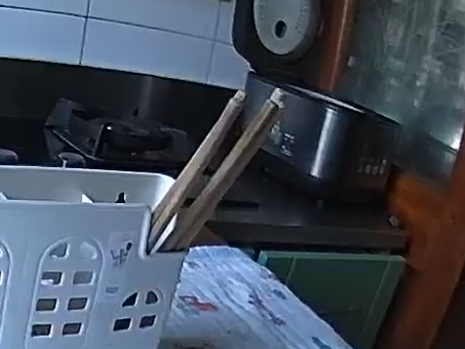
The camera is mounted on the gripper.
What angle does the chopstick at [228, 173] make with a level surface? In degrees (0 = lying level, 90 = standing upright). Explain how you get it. Ends: upper [283, 92]; lower [169, 253]
Axis, lower to upper (right, down, forward): [0.53, -0.71, -0.47]
Up: [0.25, -0.94, -0.22]
Result: 64 degrees
